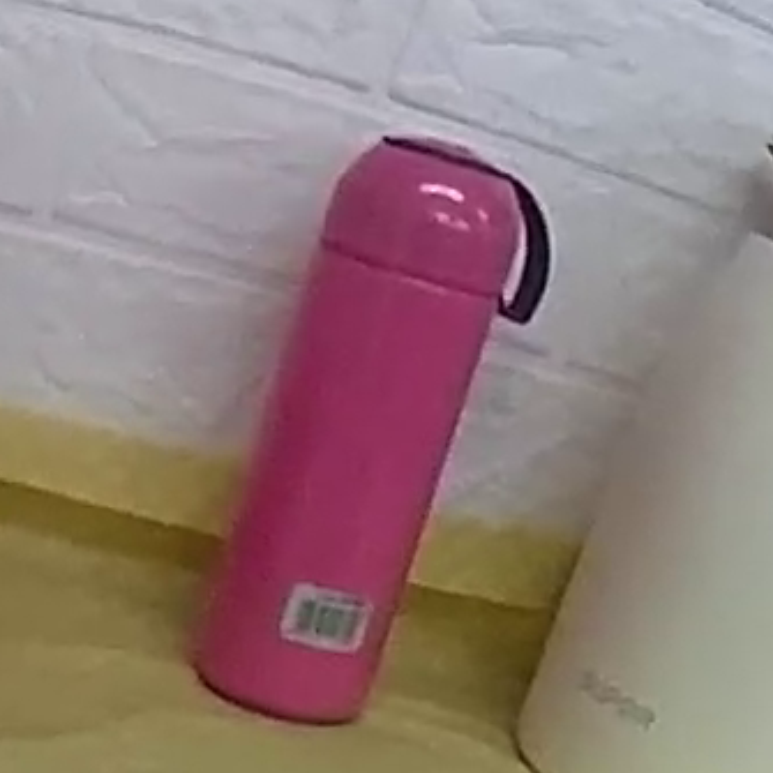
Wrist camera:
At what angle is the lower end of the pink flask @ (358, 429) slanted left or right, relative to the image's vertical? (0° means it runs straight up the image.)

18° left.

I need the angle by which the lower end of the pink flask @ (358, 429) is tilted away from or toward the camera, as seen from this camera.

7° away.

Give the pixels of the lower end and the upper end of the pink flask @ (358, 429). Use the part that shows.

(266, 712) and (453, 149)

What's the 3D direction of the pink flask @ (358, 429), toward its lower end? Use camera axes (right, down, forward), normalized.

[-0.31, 0.95, 0.09]

